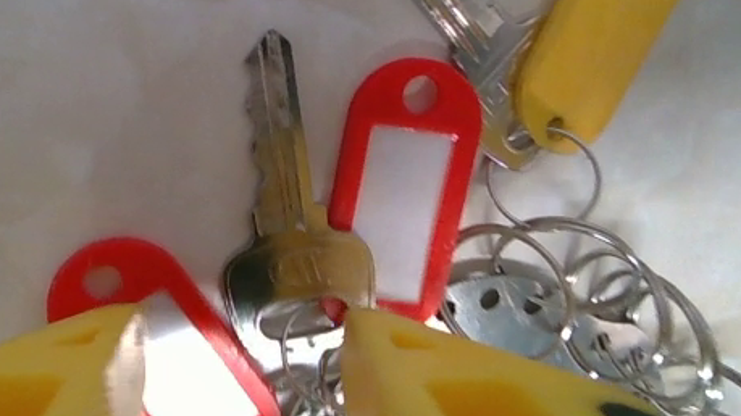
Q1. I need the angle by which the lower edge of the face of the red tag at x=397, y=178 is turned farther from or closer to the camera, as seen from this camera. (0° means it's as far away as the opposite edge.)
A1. Farther by 20 deg

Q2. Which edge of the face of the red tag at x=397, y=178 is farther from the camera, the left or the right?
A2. Right

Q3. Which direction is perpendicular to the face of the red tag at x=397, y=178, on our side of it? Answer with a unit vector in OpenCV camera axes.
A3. [0.40, 0.35, -0.84]

